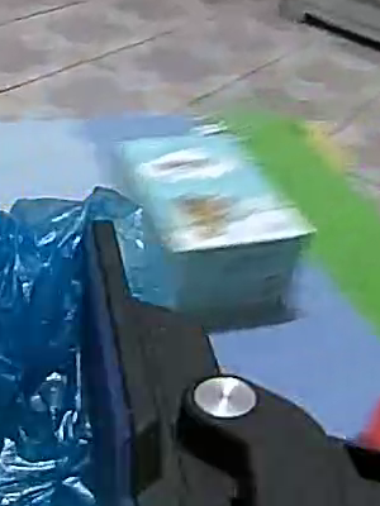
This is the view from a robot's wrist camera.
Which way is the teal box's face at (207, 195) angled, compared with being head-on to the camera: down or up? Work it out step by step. Normal (right, down, forward): x=0.16, y=-0.80, z=-0.58
Result: up
